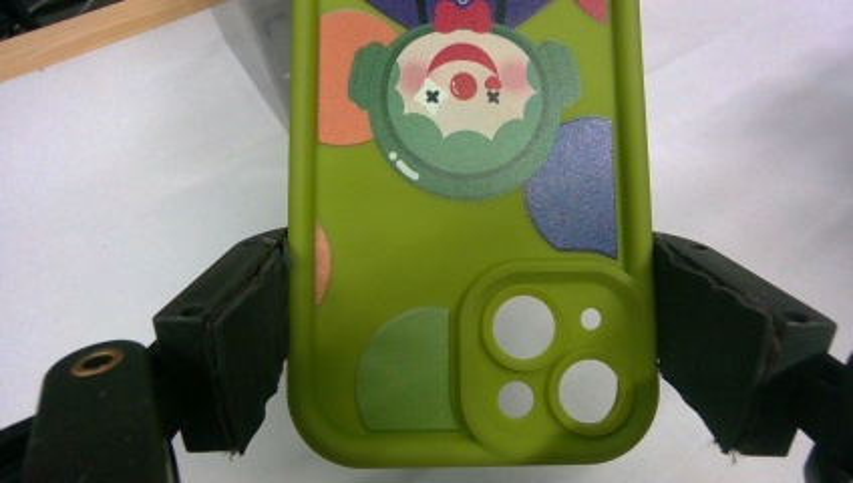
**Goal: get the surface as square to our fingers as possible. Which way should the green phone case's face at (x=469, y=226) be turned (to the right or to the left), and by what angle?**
Turn it 1° right

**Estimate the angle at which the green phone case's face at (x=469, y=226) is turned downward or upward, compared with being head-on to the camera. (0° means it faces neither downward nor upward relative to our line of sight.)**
7° up

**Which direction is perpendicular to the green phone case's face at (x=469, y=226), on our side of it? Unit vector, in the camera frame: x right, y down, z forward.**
x=-0.01, y=-0.09, z=-1.00

